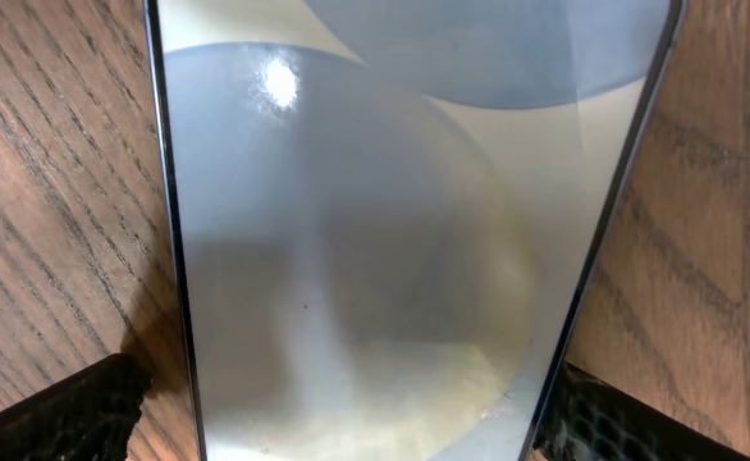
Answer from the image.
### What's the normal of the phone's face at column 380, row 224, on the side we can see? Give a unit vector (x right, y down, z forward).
[0.06, 0.39, -0.92]

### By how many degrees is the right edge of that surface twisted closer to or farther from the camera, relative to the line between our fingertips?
0°

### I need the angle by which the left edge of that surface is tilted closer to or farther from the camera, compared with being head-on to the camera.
5° closer to the camera

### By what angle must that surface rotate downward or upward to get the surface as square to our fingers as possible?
turn it 3° downward

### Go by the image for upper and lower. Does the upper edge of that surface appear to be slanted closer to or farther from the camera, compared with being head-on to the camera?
closer to the camera

